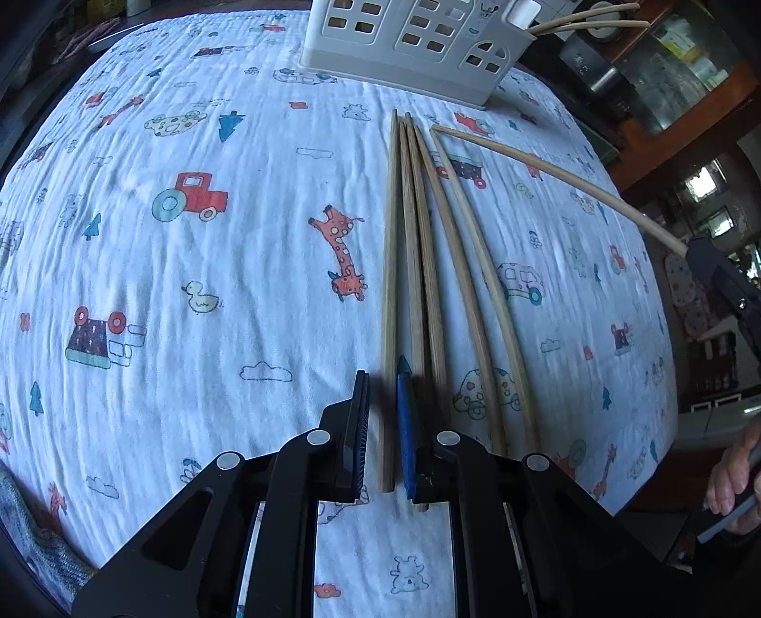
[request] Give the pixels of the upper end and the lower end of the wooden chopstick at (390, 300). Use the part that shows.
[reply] (393, 109) and (385, 492)
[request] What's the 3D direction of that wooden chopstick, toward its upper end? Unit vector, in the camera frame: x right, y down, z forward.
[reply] x=0.03, y=-0.96, z=0.29
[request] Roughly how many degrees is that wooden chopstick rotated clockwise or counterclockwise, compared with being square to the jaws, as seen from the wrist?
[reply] 2 deg CW
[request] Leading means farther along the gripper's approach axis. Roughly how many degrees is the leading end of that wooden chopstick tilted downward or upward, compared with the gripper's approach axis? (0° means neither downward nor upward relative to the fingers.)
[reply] 57 deg up
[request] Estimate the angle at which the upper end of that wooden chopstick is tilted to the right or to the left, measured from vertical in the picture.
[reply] 1 deg right
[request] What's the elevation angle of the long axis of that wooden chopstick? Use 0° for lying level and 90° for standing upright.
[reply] 1 deg
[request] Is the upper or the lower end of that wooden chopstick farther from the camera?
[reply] upper
